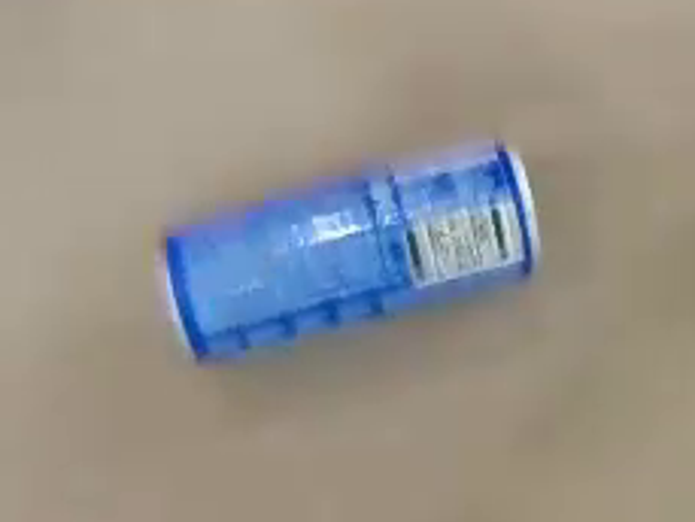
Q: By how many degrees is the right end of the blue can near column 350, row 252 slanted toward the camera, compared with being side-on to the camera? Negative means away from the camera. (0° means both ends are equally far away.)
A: 1
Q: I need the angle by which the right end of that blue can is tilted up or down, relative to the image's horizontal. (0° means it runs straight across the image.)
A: Up by 16 deg.
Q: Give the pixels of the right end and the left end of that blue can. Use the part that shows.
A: column 533, row 205 and column 169, row 306
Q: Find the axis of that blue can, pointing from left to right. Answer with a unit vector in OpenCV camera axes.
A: (0.97, -0.26, -0.01)
